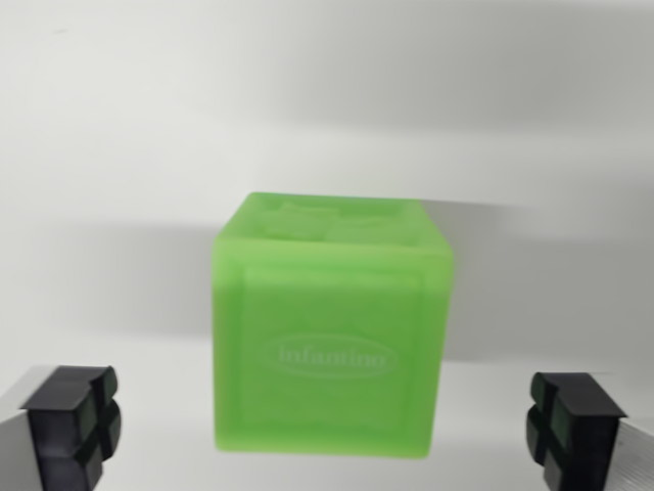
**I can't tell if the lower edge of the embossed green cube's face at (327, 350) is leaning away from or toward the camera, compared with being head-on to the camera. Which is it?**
away

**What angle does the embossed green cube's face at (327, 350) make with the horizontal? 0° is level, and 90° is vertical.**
0°

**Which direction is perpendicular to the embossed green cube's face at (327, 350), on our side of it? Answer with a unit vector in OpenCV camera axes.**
[-0.02, 0.28, -0.96]

